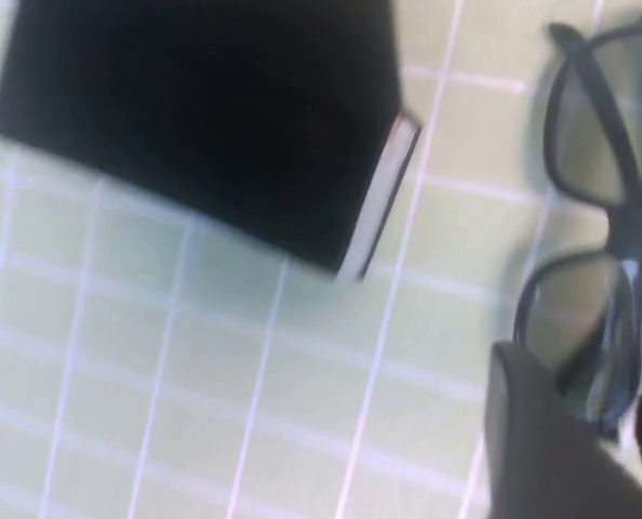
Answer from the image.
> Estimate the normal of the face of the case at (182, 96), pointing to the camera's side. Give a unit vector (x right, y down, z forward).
x=-0.35, y=0.03, z=-0.94
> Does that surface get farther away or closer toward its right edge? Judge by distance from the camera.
Closer.
